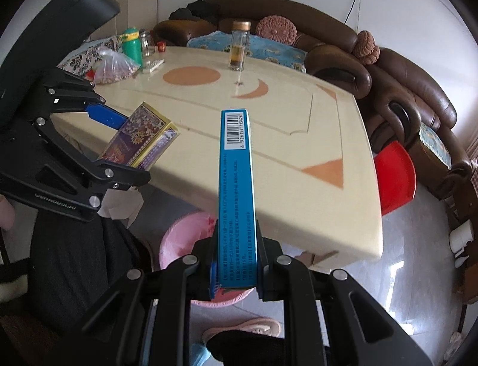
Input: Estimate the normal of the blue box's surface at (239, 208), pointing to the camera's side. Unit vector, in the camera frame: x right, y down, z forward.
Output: [-0.04, -0.42, -0.91]
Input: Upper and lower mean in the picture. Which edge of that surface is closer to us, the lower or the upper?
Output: the lower edge
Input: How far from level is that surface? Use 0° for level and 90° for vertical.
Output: 14°
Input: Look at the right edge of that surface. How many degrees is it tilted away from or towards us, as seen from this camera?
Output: 2° towards us
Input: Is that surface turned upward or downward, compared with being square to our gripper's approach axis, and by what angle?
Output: 41° upward
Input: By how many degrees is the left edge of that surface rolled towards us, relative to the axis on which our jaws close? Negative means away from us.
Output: -3
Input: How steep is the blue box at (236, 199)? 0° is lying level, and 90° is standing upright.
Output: 10°
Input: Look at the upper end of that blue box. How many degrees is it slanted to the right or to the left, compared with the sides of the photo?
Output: 2° to the left
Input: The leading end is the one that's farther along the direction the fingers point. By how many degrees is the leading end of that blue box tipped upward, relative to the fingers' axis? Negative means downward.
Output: 49
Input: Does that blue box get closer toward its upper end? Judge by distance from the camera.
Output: nope
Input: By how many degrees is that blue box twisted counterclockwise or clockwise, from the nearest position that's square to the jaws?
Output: 2° counterclockwise
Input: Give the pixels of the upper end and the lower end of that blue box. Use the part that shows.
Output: (233, 109) and (238, 288)
